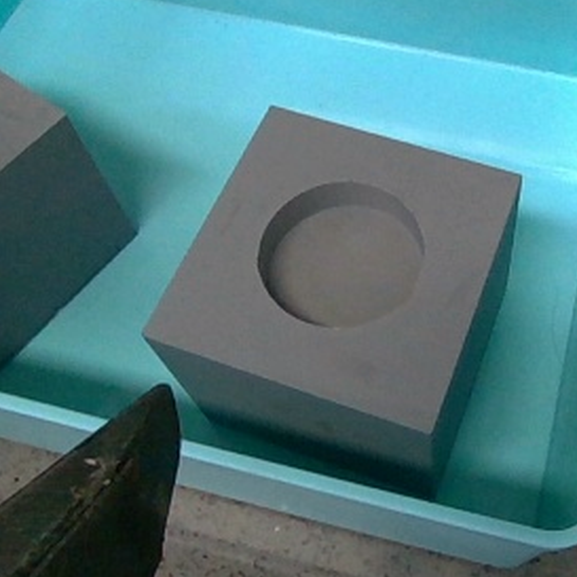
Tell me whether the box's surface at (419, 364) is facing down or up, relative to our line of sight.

Up

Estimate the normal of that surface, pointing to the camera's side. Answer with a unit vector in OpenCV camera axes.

(-0.15, -0.46, -0.88)

